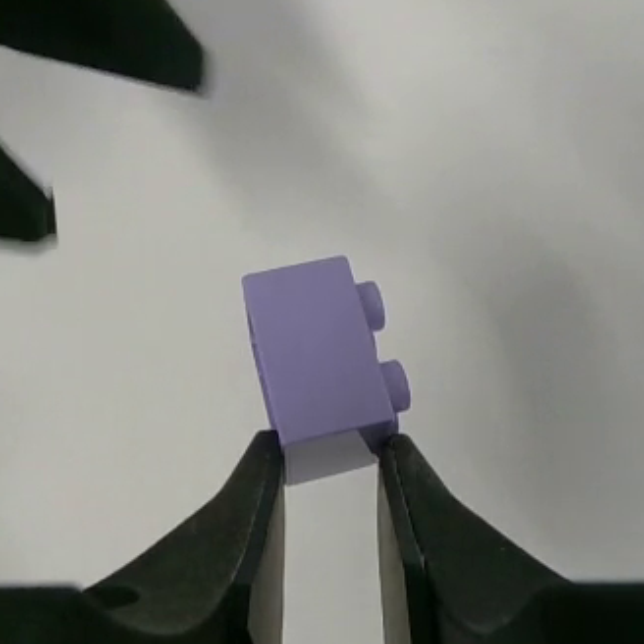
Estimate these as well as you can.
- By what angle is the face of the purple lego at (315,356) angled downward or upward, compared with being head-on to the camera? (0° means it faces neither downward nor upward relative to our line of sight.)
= 23° upward
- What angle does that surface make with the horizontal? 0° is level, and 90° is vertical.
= 41°
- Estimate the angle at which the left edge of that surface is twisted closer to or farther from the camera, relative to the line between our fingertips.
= 4° closer to the camera
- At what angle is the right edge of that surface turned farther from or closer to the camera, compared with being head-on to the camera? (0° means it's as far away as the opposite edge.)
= 2° farther from the camera
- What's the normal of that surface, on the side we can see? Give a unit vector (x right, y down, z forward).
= (0.04, -0.44, -0.90)
